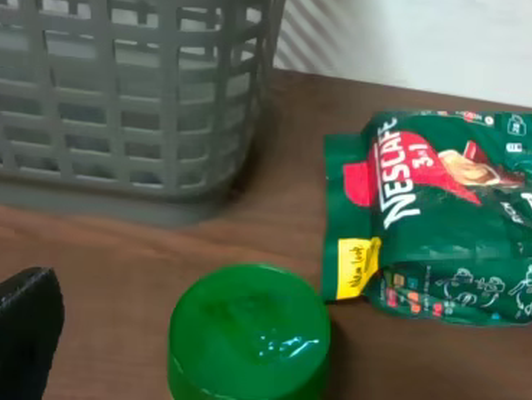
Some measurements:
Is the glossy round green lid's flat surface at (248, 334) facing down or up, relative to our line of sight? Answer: Up.
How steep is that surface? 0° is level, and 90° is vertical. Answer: 1 degree.
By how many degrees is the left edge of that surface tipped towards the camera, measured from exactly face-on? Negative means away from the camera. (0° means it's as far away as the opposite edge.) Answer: 2
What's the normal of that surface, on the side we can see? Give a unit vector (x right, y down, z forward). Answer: (0.06, -0.78, -0.62)
